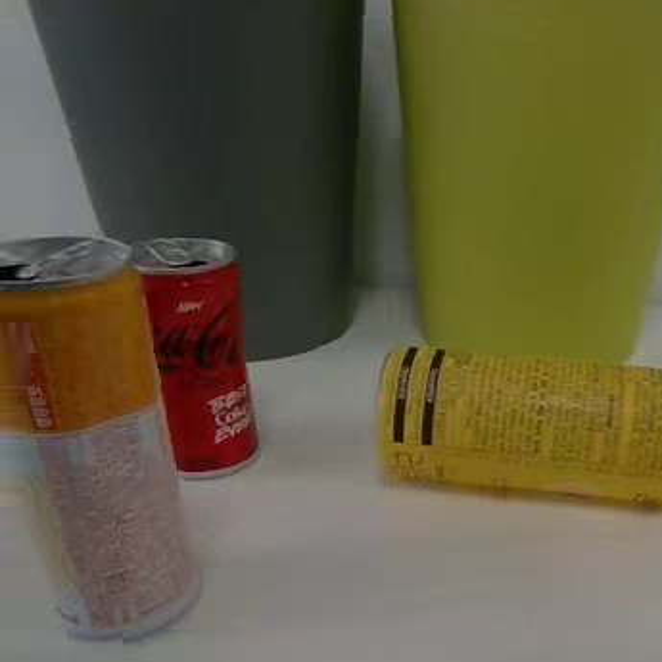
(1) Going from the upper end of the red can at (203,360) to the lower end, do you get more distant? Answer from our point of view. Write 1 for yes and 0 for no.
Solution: 1
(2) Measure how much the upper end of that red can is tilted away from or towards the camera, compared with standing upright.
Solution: 2 degrees away
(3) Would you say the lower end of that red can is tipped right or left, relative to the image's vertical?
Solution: right
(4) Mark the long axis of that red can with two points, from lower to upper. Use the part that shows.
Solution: (221,476) and (186,237)
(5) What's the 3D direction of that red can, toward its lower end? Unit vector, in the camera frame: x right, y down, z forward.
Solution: x=0.04, y=0.95, z=0.31
